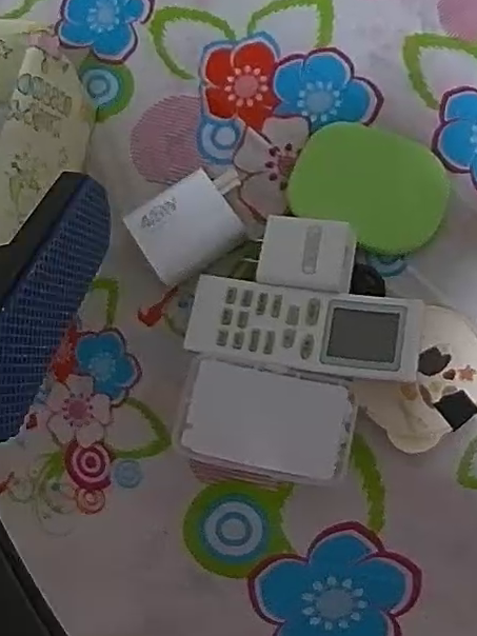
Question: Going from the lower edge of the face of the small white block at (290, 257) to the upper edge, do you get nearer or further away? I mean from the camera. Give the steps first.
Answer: Normal (right, down, forward): [-0.31, -0.22, -0.93]
Result: Further away

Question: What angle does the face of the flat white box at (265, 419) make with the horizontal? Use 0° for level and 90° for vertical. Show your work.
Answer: Normal (right, down, forward): [-0.14, -0.22, -0.96]
Up: [-0.14, -0.19, -0.97]
Result: 2°

